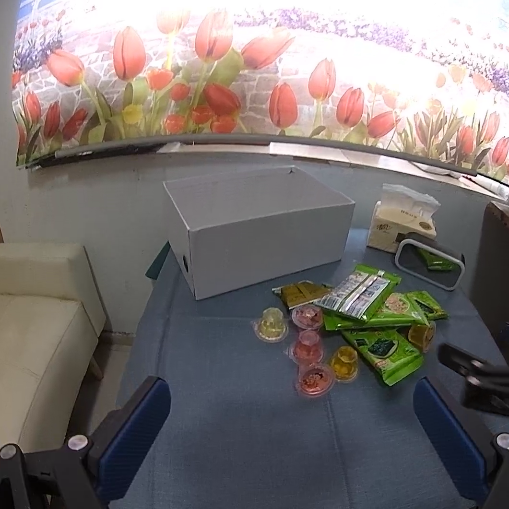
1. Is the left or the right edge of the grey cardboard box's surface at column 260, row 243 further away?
the right edge
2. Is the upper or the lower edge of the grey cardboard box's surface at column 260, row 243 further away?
the lower edge
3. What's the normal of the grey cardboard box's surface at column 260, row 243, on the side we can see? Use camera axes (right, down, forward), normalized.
[0.44, 0.52, -0.73]
